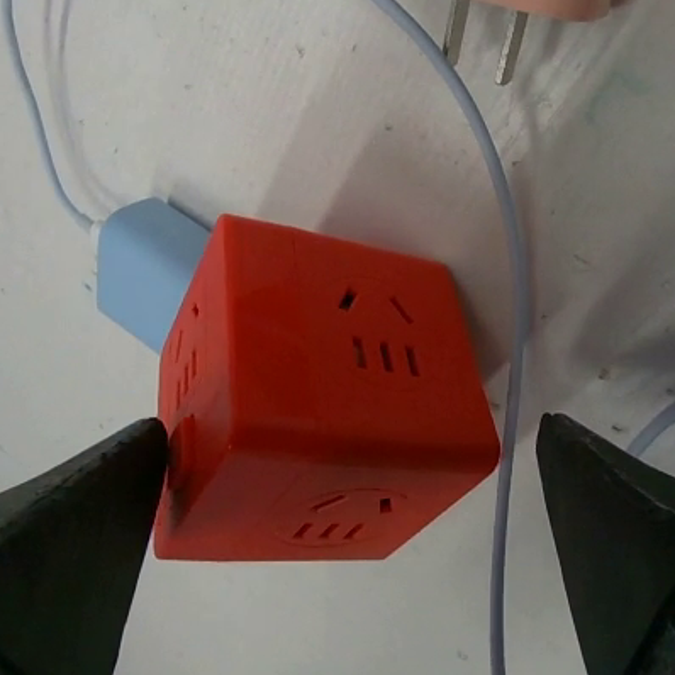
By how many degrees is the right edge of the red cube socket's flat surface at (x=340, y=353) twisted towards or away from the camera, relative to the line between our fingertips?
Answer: away from the camera by 27°
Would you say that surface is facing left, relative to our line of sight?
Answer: no
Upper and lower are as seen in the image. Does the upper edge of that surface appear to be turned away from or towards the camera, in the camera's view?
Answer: away from the camera
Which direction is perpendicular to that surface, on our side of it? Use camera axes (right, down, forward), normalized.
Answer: [0.41, -0.58, -0.71]
